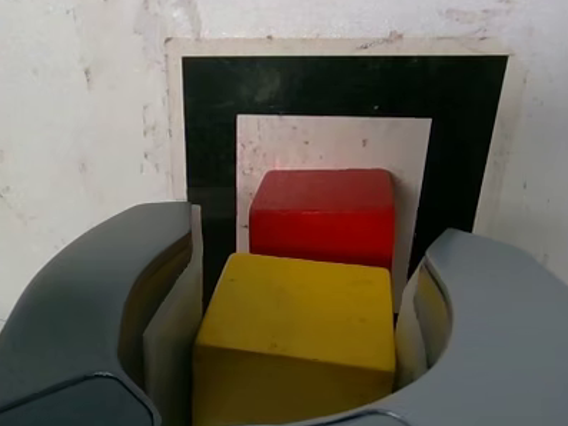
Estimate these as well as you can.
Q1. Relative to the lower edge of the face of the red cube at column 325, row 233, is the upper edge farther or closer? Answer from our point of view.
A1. closer

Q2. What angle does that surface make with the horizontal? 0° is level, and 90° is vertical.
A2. 4°

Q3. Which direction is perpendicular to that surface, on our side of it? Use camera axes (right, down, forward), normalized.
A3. [-0.10, 0.27, -0.96]

